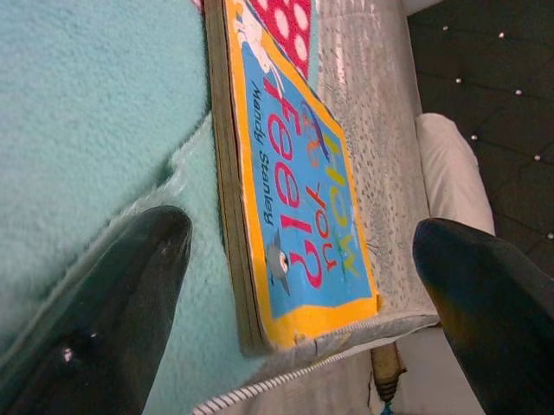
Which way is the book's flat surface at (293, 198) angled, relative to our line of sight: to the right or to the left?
To the right.
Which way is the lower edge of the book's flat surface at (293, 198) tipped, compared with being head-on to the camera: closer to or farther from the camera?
Closer to the camera.
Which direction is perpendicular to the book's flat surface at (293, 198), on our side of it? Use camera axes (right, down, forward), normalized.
[0.89, -0.21, -0.40]
